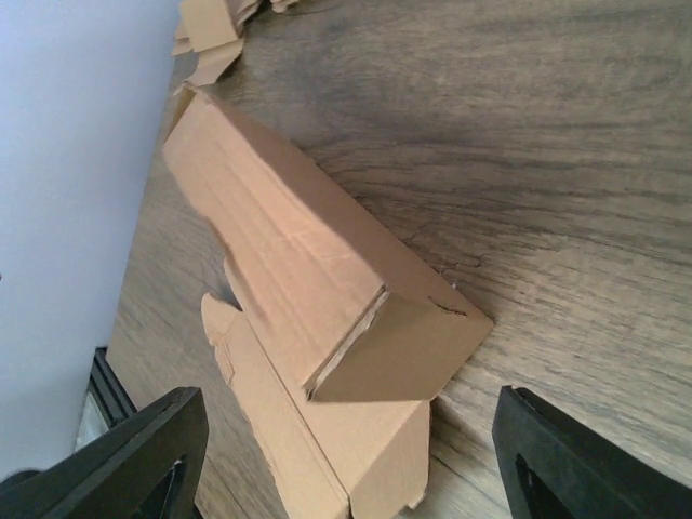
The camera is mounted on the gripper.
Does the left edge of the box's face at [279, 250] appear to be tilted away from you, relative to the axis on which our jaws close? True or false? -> true
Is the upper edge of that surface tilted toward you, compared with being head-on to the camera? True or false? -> false
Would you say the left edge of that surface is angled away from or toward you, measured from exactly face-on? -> away from me
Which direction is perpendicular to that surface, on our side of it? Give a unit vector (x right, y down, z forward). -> x=-0.63, y=-0.25, z=-0.74
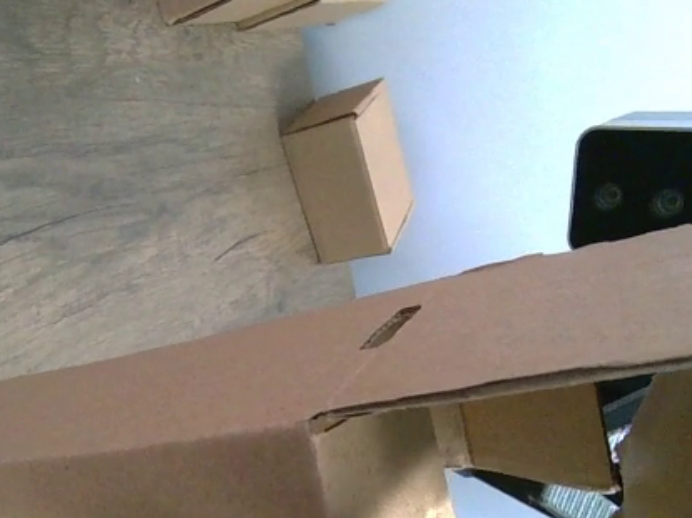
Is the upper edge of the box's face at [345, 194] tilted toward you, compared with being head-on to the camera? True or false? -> true
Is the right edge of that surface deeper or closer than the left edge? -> closer
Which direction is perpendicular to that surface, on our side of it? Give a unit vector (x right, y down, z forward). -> x=-0.28, y=0.45, z=-0.85
